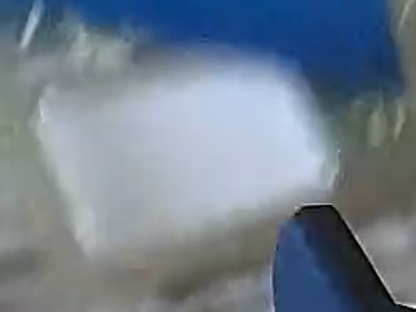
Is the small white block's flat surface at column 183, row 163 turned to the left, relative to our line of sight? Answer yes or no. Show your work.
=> Normal (right, down, forward): (0.50, -0.35, -0.79)
Result: no
